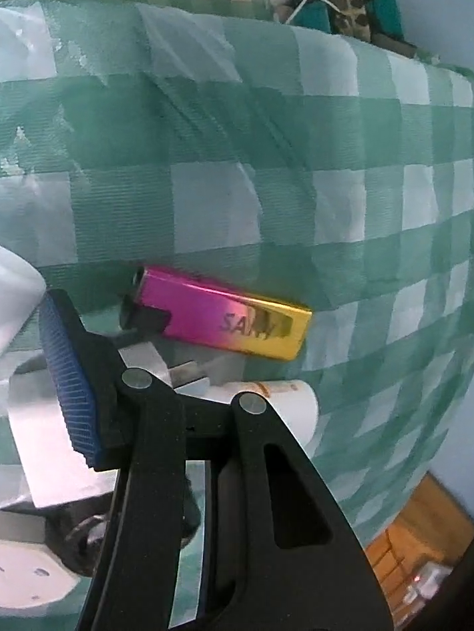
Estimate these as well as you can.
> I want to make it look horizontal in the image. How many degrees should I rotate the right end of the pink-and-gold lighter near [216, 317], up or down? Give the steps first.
Ends: right [305, 339]; left [126, 293]
Result: Turn it up by 15 deg
